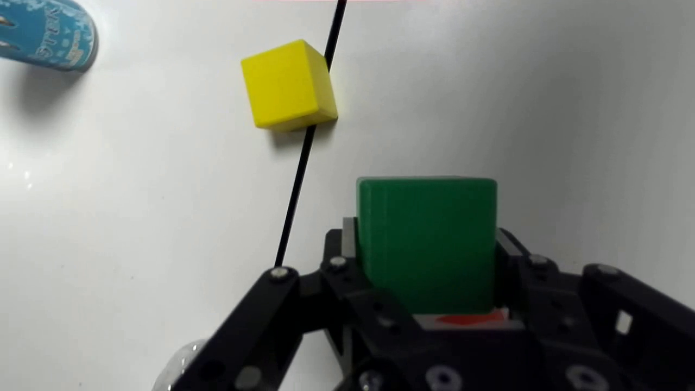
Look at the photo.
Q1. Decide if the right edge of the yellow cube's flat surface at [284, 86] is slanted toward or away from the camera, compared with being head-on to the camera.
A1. Toward

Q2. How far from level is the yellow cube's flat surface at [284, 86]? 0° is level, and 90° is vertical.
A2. 1 degree

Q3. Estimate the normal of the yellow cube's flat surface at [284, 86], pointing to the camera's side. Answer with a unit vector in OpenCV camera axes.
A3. [-0.22, 0.11, -0.97]

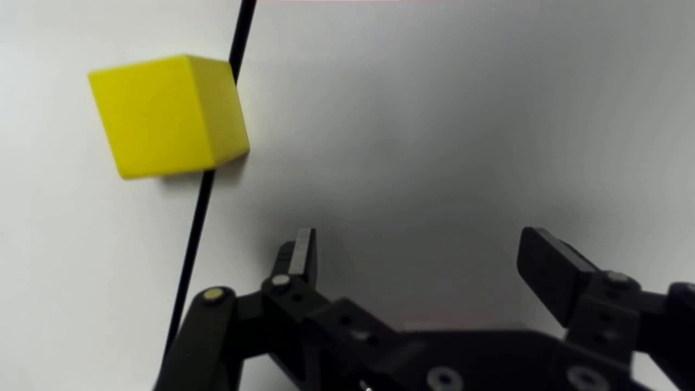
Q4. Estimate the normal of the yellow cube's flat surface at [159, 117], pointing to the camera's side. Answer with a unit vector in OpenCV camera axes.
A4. [-0.05, 0.28, -0.96]

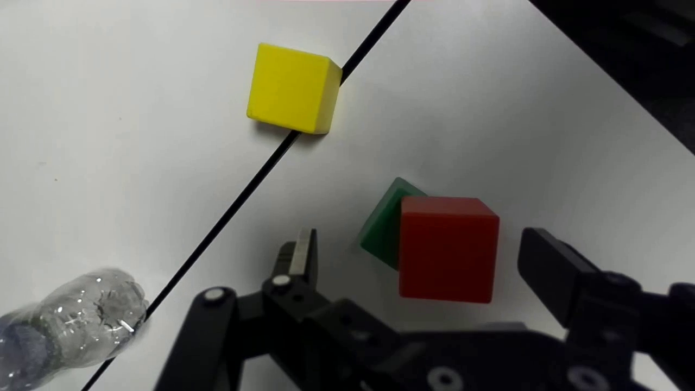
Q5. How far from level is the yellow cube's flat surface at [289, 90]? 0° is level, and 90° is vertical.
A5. 1 degree

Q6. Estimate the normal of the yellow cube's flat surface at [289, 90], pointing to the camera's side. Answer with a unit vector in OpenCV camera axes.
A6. [-0.13, 0.18, -0.98]

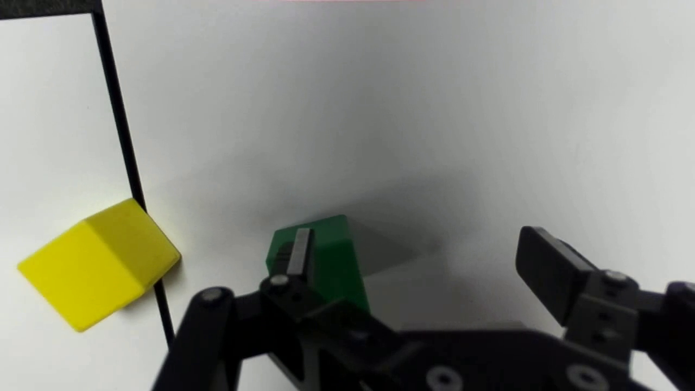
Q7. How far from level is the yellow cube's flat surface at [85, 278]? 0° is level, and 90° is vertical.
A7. 1 degree

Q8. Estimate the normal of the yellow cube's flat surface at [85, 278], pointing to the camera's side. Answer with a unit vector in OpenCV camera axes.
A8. [0.05, 0.23, -0.97]

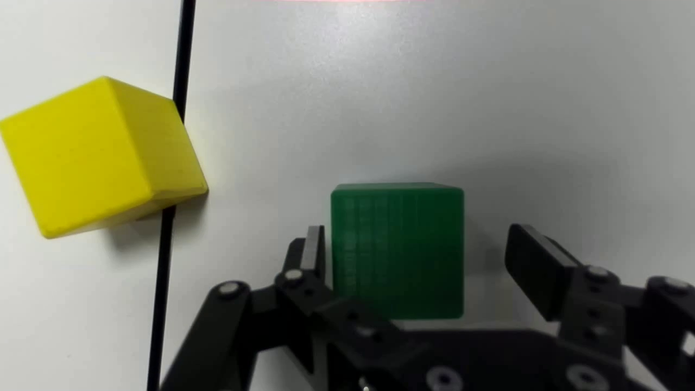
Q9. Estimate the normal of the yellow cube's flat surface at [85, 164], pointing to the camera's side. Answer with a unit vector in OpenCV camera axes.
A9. [-0.03, 0.06, -1.00]

